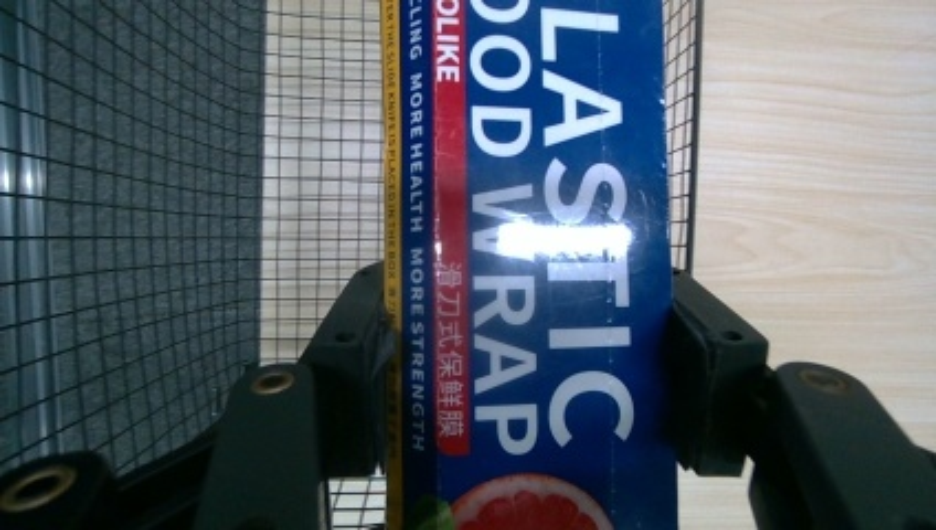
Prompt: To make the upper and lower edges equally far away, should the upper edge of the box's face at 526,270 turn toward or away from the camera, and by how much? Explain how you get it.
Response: Normal (right, down, forward): [0.15, -0.06, -0.99]
Result: Turn it toward the camera by 3 degrees.

